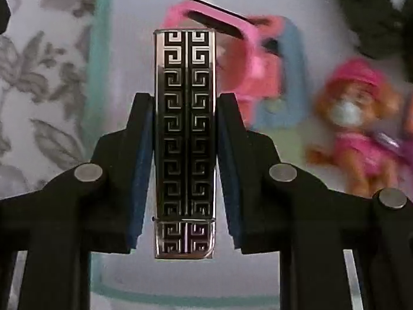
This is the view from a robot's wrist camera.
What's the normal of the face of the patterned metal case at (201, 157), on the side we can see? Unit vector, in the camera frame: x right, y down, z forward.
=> x=0.07, y=0.13, z=-0.99
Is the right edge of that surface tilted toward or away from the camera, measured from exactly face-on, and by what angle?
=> away from the camera by 3°
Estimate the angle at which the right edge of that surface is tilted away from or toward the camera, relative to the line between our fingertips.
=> 0°
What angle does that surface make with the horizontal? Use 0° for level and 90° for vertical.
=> 21°
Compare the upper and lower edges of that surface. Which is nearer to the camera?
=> the upper edge
